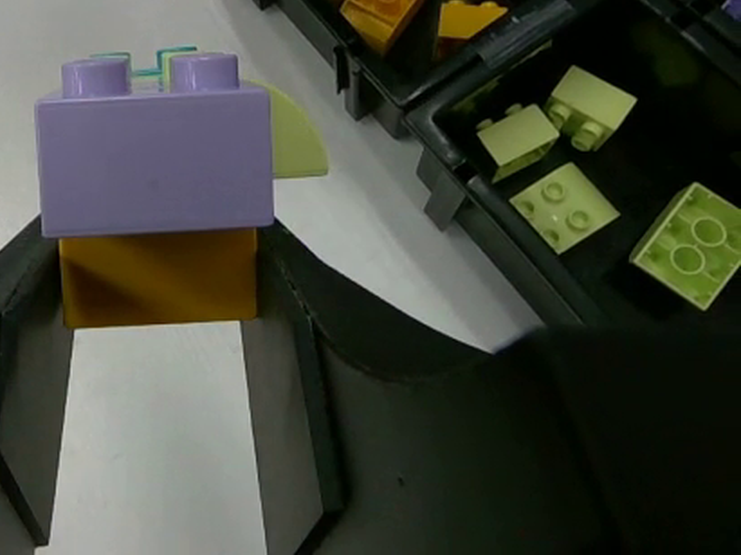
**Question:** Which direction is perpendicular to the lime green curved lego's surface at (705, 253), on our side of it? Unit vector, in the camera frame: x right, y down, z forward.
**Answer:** [0.00, -0.17, -0.98]

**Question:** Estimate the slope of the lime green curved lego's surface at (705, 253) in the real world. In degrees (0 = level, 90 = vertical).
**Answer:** 2°.

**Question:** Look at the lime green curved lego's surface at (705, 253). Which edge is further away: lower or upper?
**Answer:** Upper.

